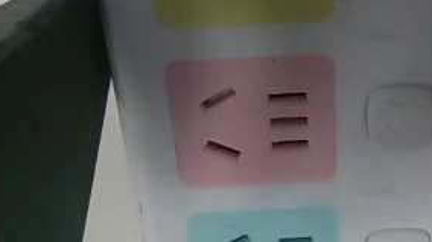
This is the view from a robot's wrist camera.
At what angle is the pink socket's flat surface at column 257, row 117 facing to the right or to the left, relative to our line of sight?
3° left

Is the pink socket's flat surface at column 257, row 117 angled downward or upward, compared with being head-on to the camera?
down

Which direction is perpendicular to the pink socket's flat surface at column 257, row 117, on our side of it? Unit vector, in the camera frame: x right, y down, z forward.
(-0.09, 0.64, -0.76)

